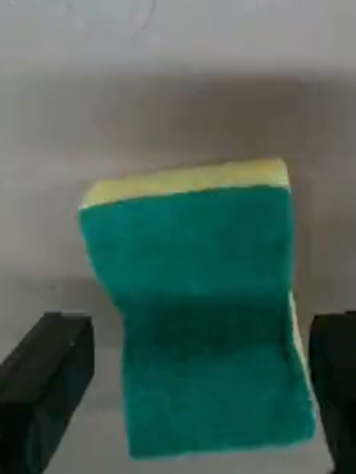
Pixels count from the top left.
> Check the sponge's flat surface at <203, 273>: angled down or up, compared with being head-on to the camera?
Down.
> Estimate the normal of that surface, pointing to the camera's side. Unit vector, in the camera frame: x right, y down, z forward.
[-0.11, 0.45, -0.88]
